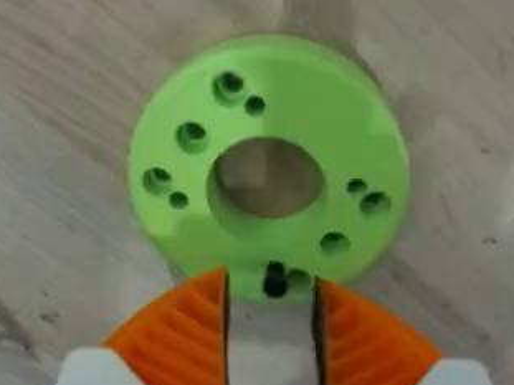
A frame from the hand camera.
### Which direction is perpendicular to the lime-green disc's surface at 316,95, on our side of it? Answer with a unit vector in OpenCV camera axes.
x=-0.09, y=0.44, z=-0.89

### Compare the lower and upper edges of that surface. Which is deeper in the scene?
the lower edge

